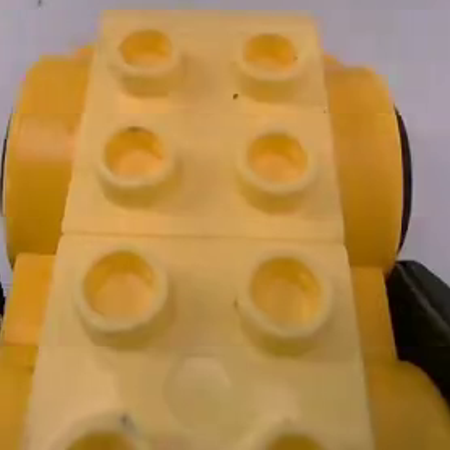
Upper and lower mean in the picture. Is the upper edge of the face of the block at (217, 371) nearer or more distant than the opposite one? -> More distant.
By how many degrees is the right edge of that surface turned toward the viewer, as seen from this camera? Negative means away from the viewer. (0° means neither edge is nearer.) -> -4
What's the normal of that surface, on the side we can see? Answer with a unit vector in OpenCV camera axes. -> x=0.08, y=-0.53, z=-0.84
